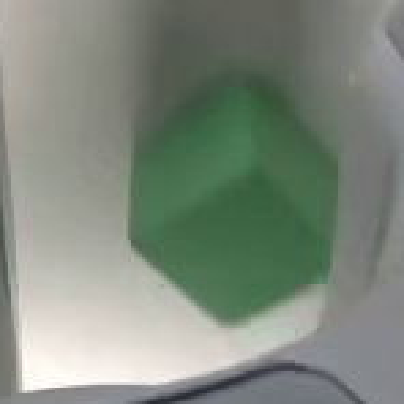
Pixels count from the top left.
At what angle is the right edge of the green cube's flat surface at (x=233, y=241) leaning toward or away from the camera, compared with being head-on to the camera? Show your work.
Normal (right, down, forward): x=0.04, y=0.68, z=-0.74
Result: Away by 5 deg.
